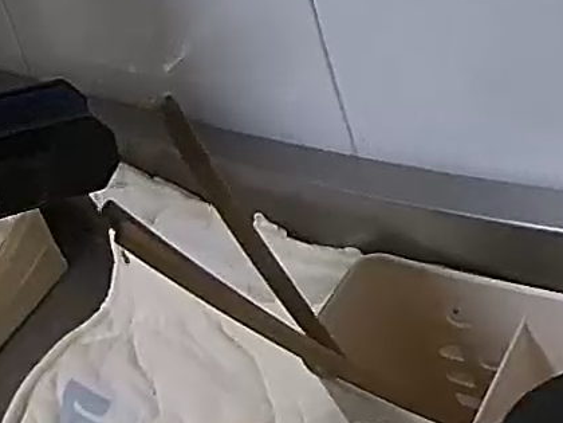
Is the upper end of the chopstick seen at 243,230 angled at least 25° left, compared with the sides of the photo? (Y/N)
Y
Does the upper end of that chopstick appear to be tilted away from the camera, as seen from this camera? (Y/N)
N
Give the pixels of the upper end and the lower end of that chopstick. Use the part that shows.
162,98 and 335,356
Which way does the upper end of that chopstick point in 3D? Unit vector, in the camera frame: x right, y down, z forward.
x=-0.46, y=-0.70, z=-0.54
